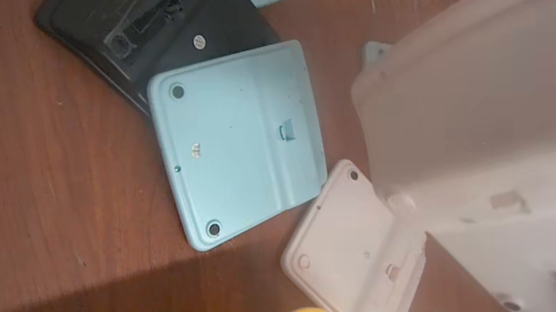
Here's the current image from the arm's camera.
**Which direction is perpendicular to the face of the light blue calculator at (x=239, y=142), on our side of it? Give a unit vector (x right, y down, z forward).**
x=0.48, y=0.06, z=-0.87

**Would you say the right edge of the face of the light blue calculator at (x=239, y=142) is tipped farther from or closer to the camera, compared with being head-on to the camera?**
Farther

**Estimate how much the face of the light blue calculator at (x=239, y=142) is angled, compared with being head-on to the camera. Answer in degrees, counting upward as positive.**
-2

